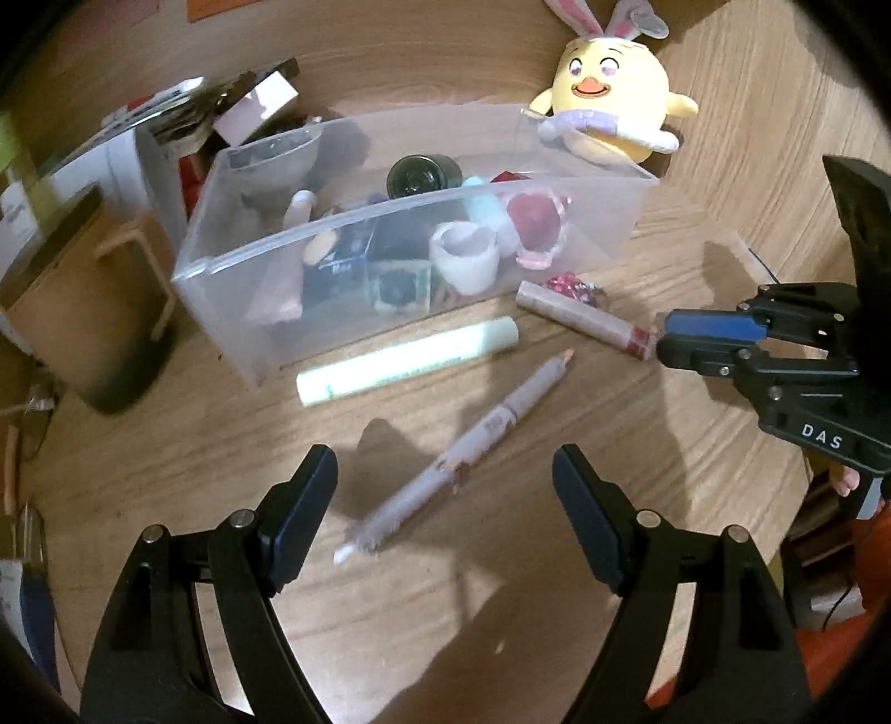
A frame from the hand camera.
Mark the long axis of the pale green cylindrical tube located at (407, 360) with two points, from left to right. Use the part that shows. (298, 393) and (517, 328)
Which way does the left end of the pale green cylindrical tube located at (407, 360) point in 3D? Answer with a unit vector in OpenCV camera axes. x=-0.94, y=0.28, z=-0.21
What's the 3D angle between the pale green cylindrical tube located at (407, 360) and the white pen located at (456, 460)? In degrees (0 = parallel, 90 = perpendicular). 22 degrees.
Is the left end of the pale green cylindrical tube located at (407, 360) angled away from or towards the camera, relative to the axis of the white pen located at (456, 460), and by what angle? 10 degrees away.
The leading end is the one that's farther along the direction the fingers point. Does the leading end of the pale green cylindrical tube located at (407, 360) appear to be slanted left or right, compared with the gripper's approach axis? Right.
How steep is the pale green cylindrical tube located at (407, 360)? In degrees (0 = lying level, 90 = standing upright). 1 degree.
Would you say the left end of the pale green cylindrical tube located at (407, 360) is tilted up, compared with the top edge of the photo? No.
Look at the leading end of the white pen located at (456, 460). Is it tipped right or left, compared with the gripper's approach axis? Right.
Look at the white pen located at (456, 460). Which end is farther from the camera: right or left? Right.
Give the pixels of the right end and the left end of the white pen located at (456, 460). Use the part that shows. (572, 350) and (332, 559)
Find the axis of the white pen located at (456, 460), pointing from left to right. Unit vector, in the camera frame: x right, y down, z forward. x=0.74, y=-0.57, z=0.36
